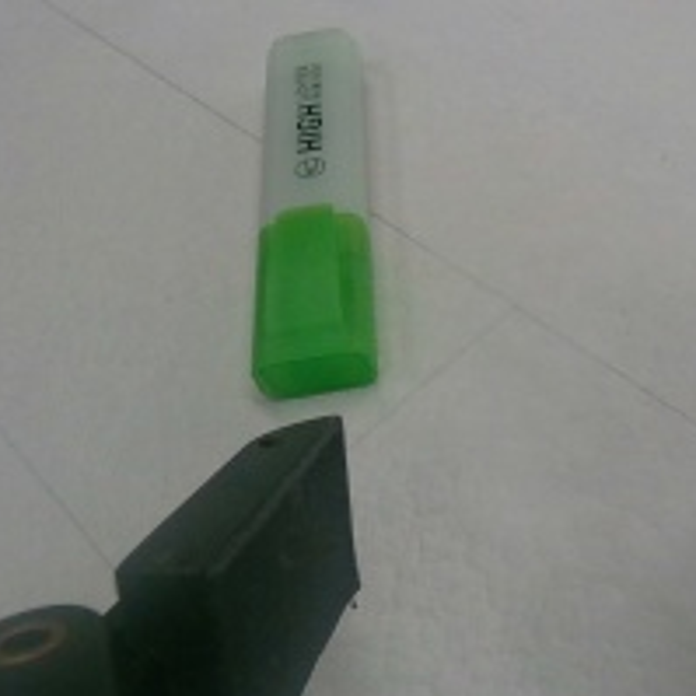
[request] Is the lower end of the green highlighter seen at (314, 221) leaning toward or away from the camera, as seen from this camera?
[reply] toward the camera
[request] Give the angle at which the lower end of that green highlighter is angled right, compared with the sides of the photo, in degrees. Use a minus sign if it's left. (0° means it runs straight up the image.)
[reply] 0
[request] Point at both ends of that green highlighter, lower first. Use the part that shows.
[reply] (314, 397) and (316, 26)
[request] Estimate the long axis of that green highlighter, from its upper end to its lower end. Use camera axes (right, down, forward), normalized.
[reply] [0.01, 0.76, -0.64]
